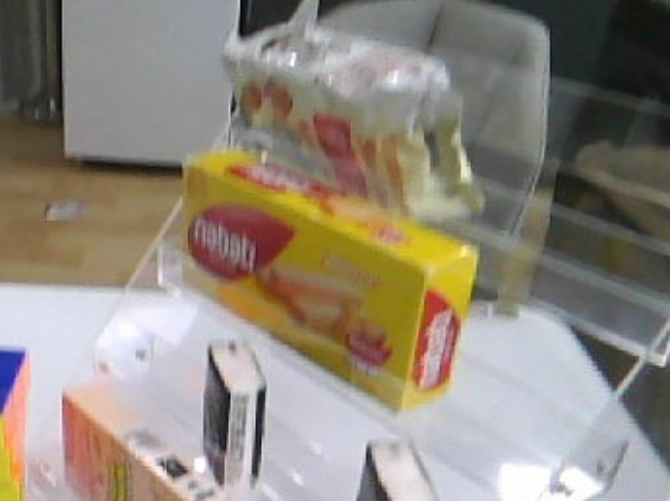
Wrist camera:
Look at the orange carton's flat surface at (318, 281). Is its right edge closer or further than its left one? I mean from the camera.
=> closer
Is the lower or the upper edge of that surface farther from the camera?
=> lower
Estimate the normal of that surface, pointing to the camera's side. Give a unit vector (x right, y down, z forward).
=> x=-0.70, y=0.23, z=-0.67
